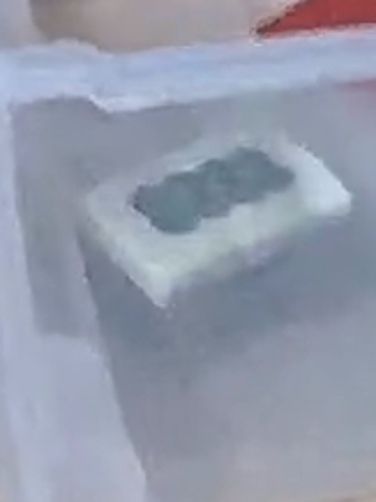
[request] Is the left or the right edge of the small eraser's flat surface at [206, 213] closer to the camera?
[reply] Left.
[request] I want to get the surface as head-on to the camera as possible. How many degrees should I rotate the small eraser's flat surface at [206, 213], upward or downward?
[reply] Turn it up by 43°.
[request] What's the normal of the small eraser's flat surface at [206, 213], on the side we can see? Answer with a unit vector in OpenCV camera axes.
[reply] (0.25, 0.67, -0.70)
